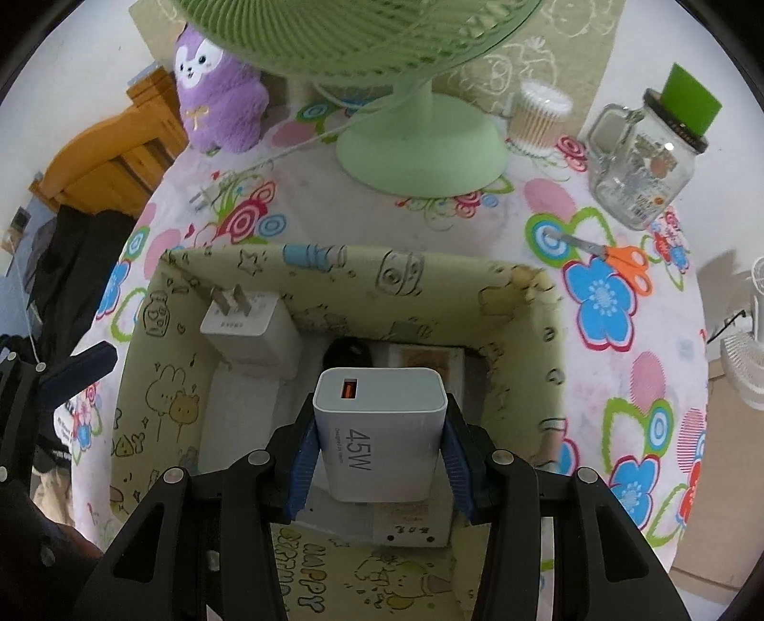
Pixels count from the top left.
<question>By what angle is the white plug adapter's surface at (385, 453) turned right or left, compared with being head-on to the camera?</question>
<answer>0 degrees</answer>
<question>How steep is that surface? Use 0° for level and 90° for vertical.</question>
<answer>44 degrees</answer>
